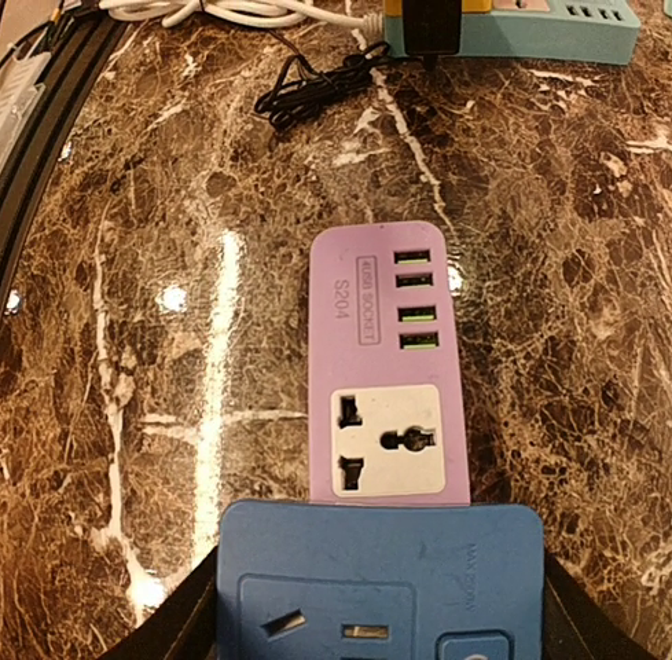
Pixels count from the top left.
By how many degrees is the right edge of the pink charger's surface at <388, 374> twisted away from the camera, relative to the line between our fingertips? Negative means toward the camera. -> -4
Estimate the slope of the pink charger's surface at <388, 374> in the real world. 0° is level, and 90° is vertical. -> 1°.
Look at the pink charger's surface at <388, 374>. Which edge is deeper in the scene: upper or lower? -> Upper.
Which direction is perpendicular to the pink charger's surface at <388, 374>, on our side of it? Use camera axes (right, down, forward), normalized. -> x=-0.16, y=-0.36, z=-0.92
